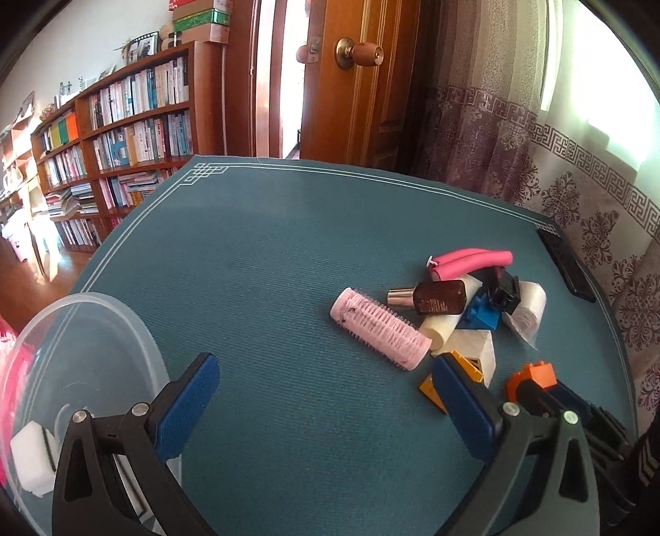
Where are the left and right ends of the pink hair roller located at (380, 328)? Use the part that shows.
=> (337, 298) and (422, 358)
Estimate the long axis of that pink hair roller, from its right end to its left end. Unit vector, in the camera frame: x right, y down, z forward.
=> x=-0.78, y=-0.52, z=0.35
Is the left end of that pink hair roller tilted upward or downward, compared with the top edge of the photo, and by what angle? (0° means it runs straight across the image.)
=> Up by 35 deg.
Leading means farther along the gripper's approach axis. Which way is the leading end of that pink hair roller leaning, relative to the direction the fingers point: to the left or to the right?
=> Left.
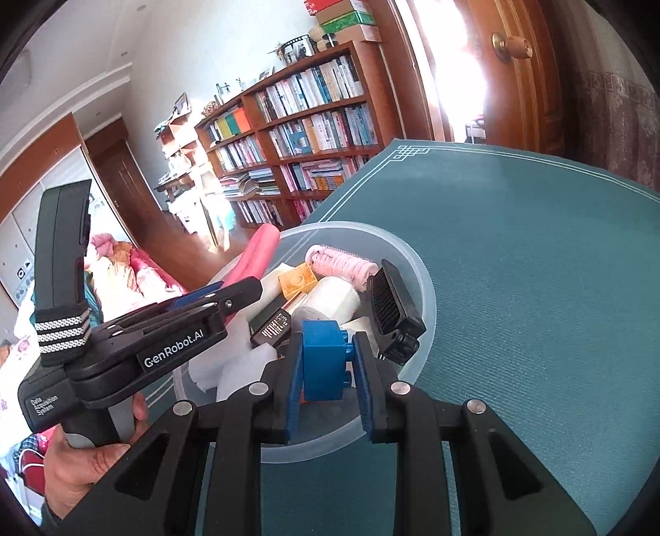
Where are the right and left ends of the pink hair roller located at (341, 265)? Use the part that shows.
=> (376, 277) and (305, 254)
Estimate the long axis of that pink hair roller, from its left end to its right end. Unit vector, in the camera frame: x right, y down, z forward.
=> x=0.73, y=0.26, z=-0.63
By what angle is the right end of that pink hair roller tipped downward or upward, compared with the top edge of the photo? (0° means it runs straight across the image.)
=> Down by 19 deg.
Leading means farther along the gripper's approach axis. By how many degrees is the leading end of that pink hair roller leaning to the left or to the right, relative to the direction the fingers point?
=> Left by 46 deg.
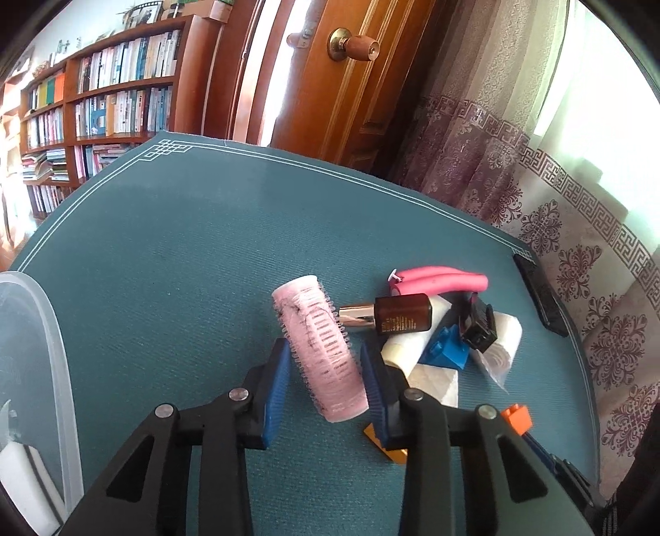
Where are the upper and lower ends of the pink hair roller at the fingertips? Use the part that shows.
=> (291, 281) and (350, 418)
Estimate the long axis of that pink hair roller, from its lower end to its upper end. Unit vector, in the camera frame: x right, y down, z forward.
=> x=-0.40, y=-0.87, z=0.30
